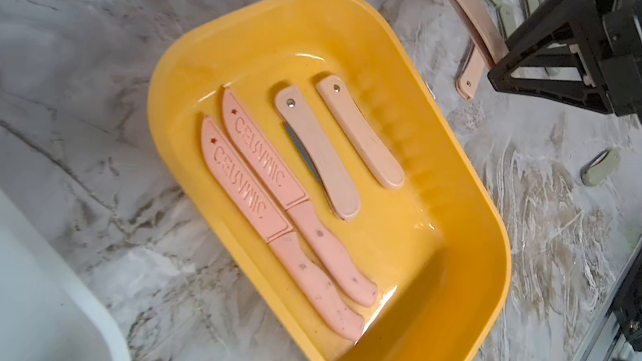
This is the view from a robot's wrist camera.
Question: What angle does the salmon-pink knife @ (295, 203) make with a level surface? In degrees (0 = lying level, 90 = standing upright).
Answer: 3°

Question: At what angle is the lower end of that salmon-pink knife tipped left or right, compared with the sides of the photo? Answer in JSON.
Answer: {"direction": "right", "degrees": 35}

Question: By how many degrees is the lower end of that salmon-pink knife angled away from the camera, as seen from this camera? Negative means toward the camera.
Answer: 4

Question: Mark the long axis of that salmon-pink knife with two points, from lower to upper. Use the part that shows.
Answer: (369, 307) and (217, 93)

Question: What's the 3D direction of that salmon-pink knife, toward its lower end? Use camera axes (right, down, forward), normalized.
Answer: x=0.59, y=0.81, z=0.06

